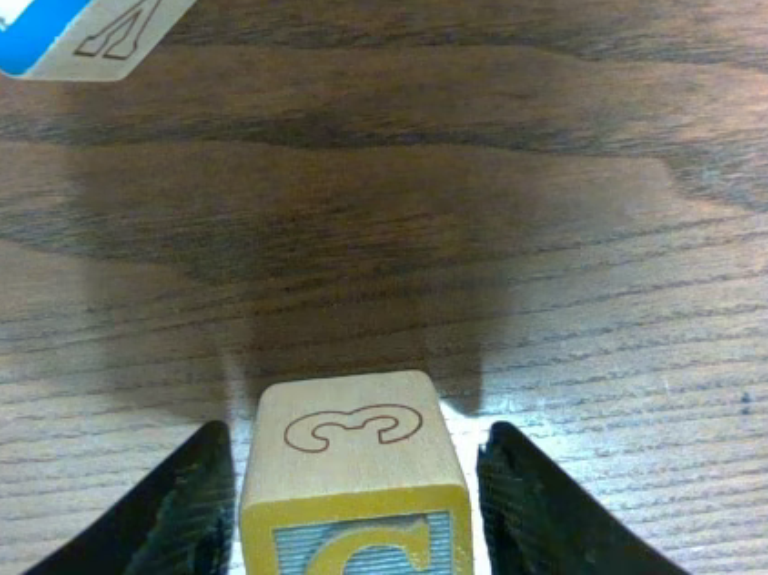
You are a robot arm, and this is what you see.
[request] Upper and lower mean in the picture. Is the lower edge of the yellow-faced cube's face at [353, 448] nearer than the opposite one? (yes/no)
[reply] Yes
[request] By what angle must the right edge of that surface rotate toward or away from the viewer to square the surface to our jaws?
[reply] Turn it away from the viewer by 6°
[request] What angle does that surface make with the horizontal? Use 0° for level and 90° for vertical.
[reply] 86°
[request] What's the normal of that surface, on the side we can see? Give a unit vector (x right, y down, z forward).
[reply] (-0.08, -0.92, -0.39)
